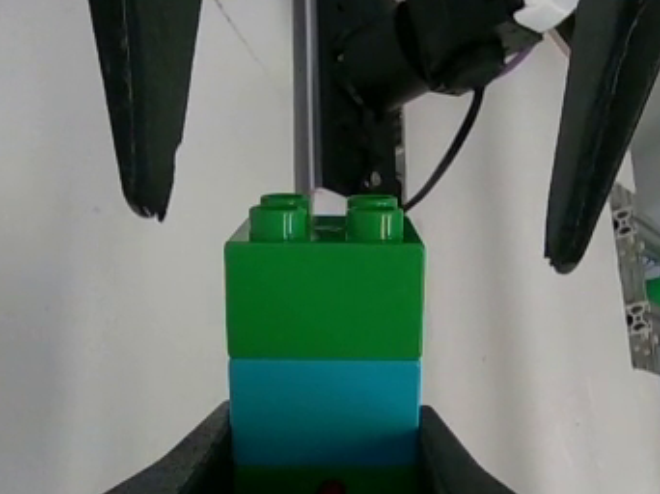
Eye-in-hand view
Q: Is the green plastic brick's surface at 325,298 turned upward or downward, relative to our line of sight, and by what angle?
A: Down by 15 degrees.
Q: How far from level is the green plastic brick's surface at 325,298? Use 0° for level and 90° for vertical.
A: 56 degrees.
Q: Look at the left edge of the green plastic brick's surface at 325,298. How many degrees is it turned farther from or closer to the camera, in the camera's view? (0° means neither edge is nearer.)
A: Farther by 1 degree.
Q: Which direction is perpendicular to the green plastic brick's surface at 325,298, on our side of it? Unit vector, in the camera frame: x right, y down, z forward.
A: [-0.01, 0.19, -0.98]
